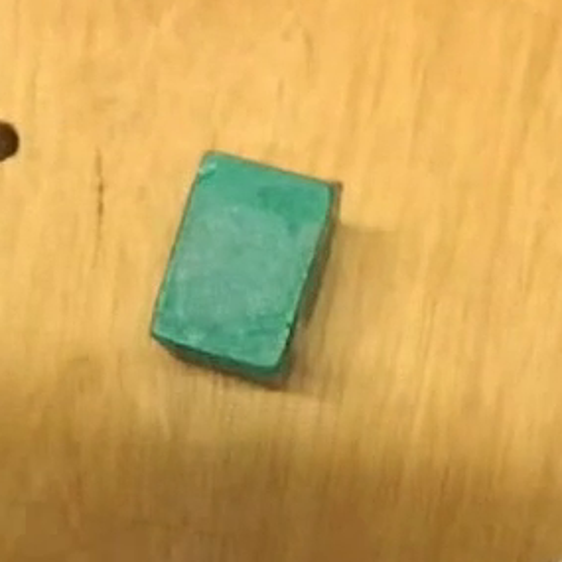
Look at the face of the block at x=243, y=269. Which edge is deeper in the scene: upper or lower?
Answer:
The upper edge
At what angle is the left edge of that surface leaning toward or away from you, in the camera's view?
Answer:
Away from me by 4°
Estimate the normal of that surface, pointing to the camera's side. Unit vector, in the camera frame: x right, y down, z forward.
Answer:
[-0.05, -0.15, -0.99]
